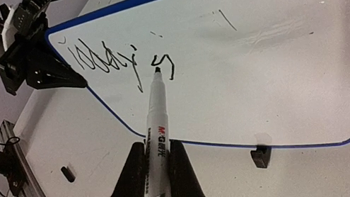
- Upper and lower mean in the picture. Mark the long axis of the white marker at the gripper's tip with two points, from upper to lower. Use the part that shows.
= x=158, y=67 and x=156, y=196
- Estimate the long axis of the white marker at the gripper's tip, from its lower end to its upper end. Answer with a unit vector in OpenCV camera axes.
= [-0.05, -0.65, 0.76]
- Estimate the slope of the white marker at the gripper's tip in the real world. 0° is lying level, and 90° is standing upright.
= 19 degrees.
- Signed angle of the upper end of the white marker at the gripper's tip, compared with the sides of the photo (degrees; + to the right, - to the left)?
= 1
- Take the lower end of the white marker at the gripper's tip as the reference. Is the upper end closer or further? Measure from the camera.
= Further.
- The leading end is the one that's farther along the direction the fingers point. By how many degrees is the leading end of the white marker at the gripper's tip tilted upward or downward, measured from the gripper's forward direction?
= Downward by 2 degrees.
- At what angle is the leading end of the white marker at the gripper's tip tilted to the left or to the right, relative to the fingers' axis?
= To the right by 1 degree.
